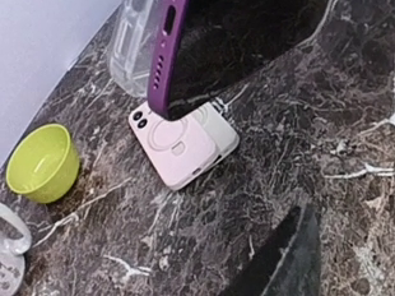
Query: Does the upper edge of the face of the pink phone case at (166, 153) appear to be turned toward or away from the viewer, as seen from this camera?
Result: away from the viewer
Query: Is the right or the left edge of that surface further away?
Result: the left edge
